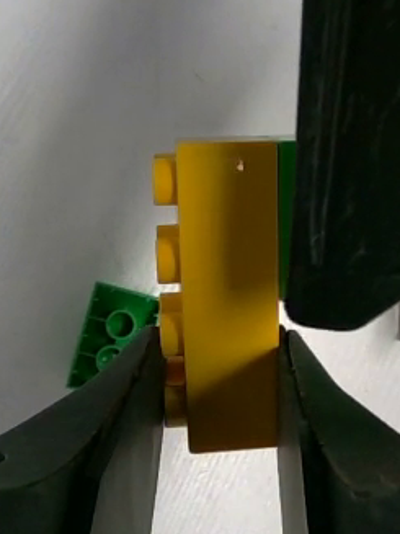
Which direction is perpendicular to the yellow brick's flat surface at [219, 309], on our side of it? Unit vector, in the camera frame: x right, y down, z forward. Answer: x=-0.02, y=0.25, z=-0.97
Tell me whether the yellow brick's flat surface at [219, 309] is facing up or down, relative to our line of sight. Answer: Down.
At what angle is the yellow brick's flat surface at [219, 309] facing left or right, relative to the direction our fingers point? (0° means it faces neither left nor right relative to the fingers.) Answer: 4 degrees right.
